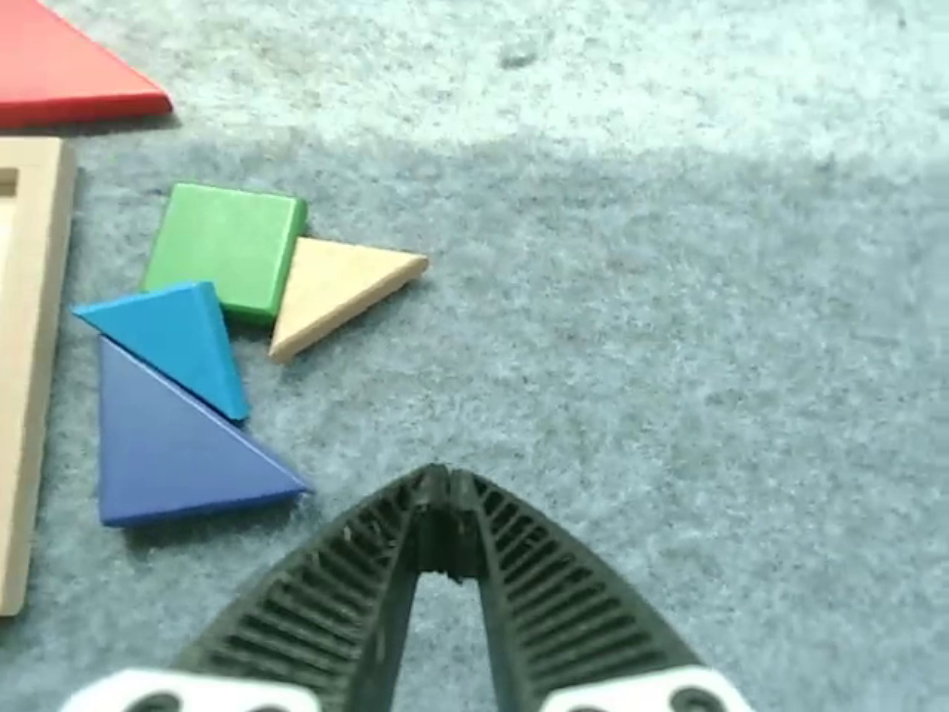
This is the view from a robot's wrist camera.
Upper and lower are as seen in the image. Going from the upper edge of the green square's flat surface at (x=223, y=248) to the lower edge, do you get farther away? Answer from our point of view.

no

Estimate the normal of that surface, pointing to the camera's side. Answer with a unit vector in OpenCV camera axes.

x=-0.02, y=-0.33, z=-0.95

